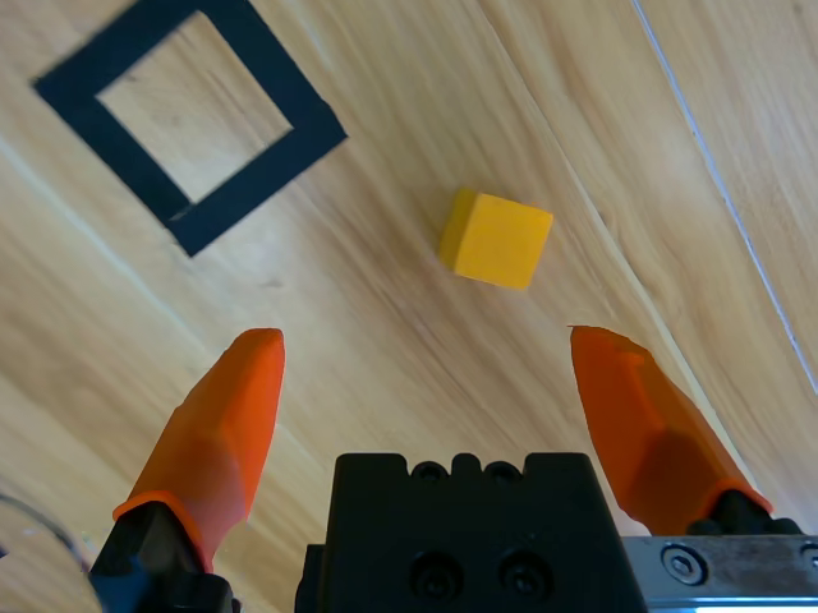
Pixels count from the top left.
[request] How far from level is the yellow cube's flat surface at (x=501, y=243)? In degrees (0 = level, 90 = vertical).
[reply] 2 deg
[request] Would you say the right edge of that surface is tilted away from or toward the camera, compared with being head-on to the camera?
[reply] Away
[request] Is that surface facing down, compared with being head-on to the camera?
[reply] Yes
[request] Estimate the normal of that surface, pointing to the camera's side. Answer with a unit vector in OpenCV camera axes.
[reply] [0.13, 0.32, -0.94]
